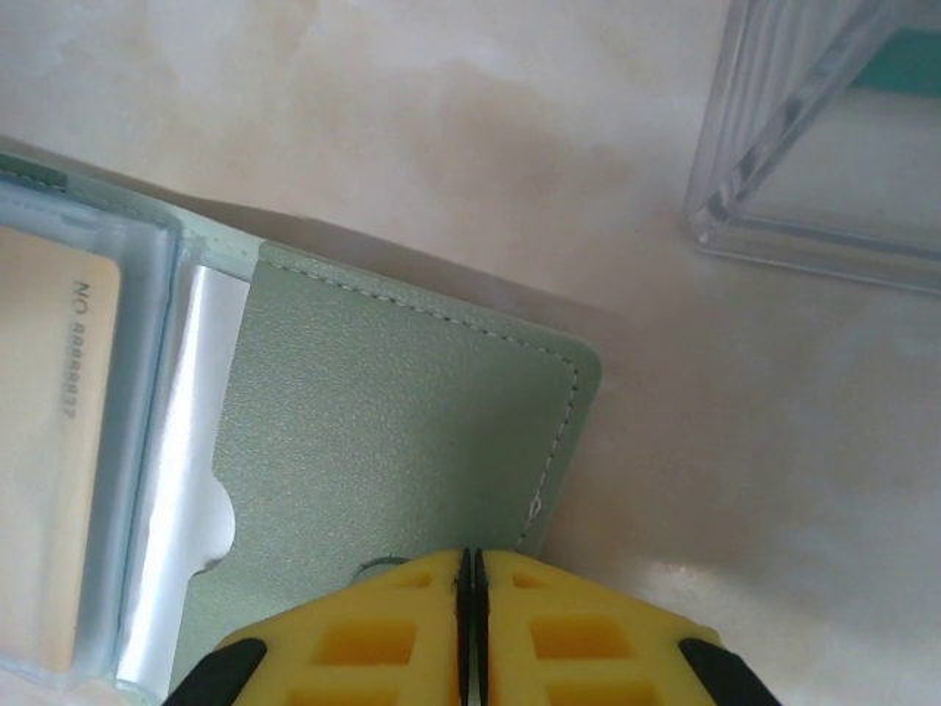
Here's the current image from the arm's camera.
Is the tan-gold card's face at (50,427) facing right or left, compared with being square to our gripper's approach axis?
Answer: Left.
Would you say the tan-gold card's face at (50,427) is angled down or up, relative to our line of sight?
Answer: Down.
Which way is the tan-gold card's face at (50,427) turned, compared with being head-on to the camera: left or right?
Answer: Left.
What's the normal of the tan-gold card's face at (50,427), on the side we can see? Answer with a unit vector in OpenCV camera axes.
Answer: [-0.16, 0.23, -0.96]
